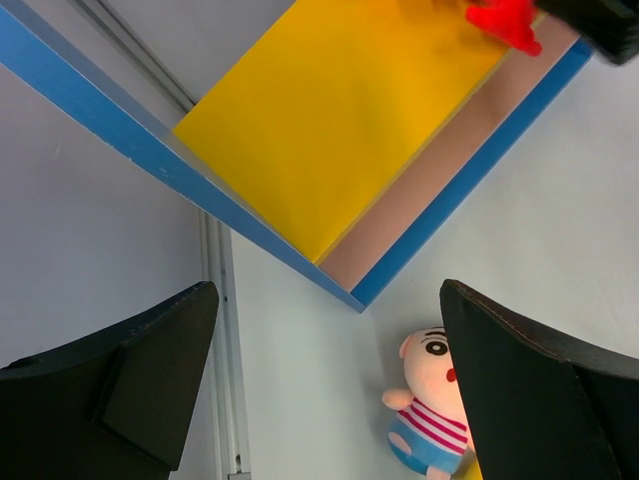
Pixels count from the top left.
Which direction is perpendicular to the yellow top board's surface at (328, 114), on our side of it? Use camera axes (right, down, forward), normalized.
[-0.27, -0.28, -0.92]
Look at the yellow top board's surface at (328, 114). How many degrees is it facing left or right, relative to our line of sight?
left by 17°
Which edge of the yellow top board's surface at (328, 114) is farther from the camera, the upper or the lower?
upper
